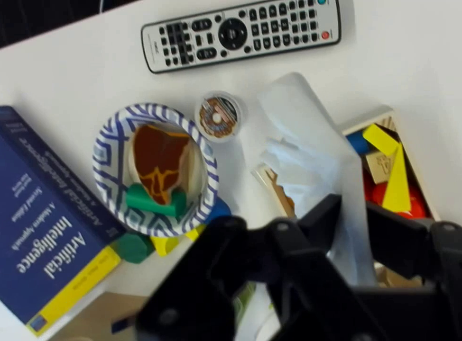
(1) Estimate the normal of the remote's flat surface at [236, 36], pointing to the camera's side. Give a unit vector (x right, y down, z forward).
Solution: x=-0.29, y=0.19, z=-0.94
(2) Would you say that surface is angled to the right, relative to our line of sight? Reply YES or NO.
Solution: NO
